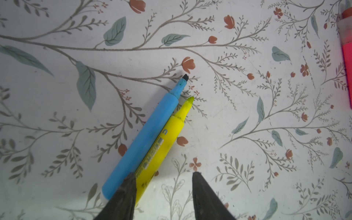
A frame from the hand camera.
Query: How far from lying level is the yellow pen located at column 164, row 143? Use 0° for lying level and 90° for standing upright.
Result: 3 degrees
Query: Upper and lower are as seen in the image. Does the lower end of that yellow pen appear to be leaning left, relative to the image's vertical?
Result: yes
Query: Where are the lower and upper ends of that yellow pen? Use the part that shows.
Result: column 129, row 199 and column 192, row 96
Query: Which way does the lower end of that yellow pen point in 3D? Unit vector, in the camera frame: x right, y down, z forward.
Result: x=-0.54, y=0.80, z=-0.26
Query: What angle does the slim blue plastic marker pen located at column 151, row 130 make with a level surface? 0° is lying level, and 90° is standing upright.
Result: 0 degrees
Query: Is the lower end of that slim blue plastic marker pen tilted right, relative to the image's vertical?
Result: no
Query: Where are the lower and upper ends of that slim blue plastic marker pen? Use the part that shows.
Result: column 106, row 198 and column 187, row 75
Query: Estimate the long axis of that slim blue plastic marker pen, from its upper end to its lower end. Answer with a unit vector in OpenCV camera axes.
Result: x=-0.55, y=0.81, z=-0.21
